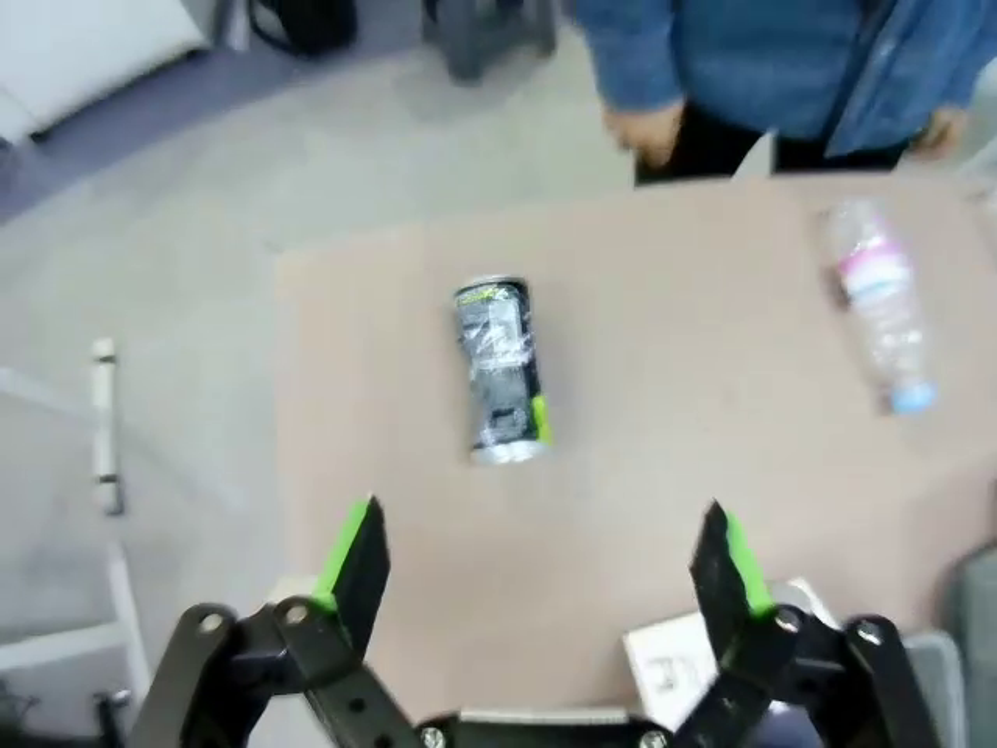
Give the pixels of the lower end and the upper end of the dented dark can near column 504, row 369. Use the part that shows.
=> column 518, row 461 and column 489, row 276
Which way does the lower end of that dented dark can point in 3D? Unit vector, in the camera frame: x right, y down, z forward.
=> [0.15, 0.95, -0.26]
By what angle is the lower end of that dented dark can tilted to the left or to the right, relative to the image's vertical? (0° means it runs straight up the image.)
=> to the right by 9 degrees
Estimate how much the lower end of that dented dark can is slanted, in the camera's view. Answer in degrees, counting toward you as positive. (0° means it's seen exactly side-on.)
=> 16
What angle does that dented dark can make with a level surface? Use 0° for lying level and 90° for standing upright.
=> 2 degrees
